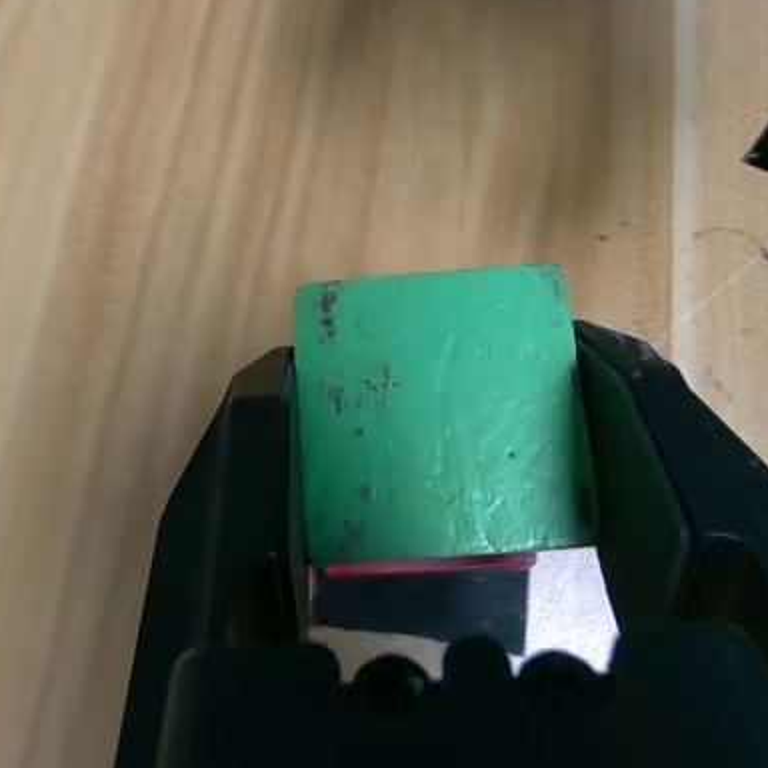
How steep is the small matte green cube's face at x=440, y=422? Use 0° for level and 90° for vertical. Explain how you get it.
Normal (right, down, forward): [-0.03, -0.25, -0.97]
Up: [0.08, -0.25, -0.96]
Result: 6°
